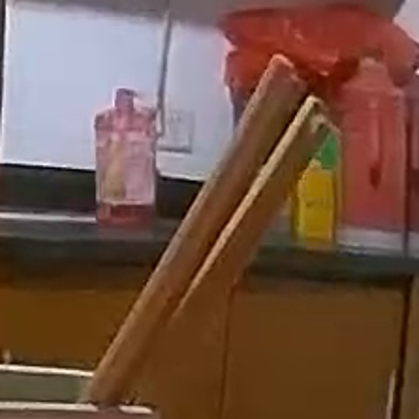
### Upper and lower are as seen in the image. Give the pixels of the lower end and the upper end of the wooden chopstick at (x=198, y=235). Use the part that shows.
(x=92, y=403) and (x=295, y=65)

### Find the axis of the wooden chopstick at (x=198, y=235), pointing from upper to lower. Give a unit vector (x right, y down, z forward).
(-0.54, 0.84, 0.02)

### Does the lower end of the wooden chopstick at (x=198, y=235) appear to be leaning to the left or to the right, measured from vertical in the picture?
left

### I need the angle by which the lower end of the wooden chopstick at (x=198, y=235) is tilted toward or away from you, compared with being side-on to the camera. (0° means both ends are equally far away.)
away by 2°

